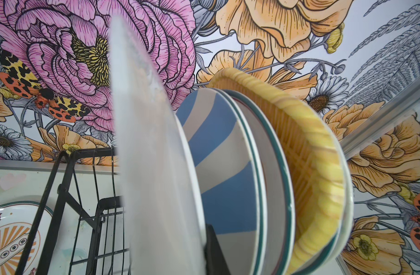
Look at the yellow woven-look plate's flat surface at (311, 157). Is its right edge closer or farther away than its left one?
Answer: closer
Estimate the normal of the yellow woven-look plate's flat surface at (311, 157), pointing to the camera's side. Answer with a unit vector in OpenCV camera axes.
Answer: (-0.91, 0.03, -0.42)
